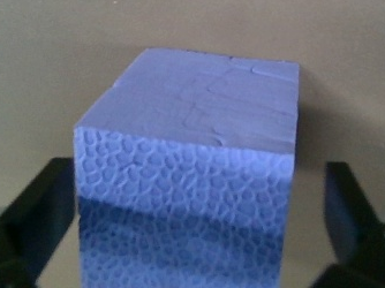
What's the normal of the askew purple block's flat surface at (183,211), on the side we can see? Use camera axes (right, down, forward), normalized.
[-0.23, 0.50, -0.83]
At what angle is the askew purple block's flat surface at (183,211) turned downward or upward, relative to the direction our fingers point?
10 deg down
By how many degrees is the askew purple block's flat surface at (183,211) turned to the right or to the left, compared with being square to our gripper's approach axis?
9 deg left
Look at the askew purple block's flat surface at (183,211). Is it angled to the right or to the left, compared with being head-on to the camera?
left
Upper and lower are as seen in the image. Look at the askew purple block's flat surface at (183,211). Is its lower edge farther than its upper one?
yep
